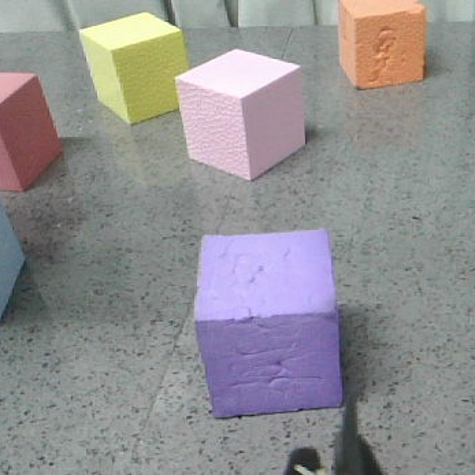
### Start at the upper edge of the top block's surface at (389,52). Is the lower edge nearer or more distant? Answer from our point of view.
more distant

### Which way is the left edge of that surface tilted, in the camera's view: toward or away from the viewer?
toward the viewer

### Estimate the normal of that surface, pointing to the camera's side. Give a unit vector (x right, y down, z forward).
[0.12, 0.57, -0.81]

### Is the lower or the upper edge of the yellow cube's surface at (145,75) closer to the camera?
the upper edge

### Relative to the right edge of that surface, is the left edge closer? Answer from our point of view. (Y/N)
Y

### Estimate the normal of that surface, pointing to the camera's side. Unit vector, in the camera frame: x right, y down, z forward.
[0.49, 0.43, -0.76]

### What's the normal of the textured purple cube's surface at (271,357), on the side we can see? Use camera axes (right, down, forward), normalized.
[-0.02, 0.54, -0.84]

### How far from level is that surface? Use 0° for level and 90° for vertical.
88°

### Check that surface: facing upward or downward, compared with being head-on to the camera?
downward

